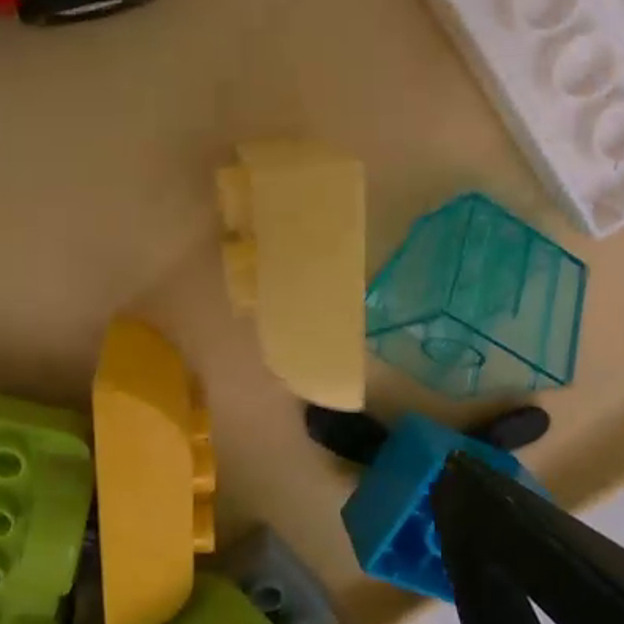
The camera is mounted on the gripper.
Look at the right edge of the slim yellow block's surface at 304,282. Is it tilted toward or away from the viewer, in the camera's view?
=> away from the viewer
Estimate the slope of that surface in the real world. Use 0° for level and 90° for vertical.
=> 2 deg
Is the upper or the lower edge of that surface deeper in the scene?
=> the lower edge
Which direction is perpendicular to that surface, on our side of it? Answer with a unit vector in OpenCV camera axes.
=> (0.16, 0.35, -0.92)
